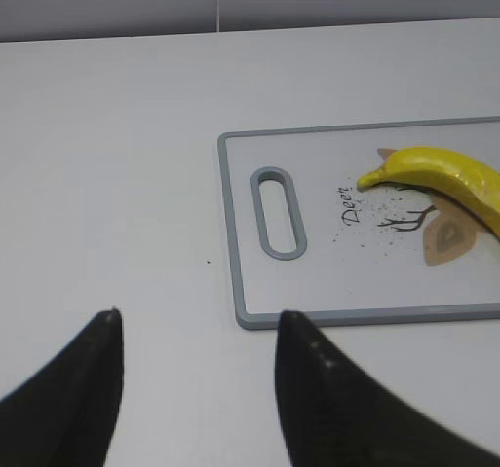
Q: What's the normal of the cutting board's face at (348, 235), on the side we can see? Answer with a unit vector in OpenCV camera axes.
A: x=0.03, y=-0.63, z=-0.78
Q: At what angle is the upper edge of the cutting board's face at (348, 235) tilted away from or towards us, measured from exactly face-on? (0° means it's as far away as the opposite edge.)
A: 39 degrees away from us
